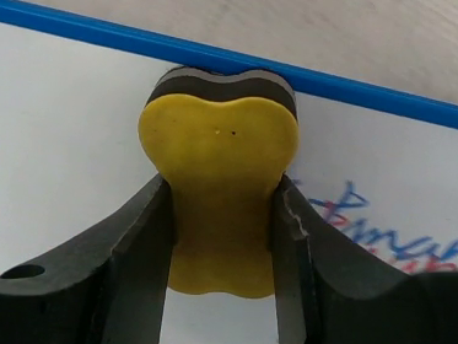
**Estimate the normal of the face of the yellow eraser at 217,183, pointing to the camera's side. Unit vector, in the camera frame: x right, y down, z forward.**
x=-0.06, y=0.58, z=-0.81

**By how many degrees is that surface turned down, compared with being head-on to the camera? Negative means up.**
37

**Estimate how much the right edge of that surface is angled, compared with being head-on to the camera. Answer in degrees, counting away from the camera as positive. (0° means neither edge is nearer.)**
-6

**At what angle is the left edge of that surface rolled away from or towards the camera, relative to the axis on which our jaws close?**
2 degrees away from the camera

